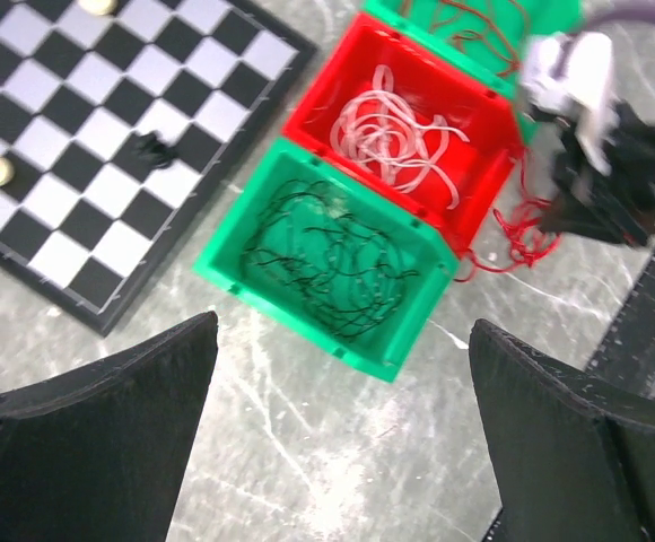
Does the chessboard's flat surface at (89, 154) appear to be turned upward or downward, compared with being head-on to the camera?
up
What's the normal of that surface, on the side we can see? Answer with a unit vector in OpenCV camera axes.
(0.02, -0.08, -1.00)
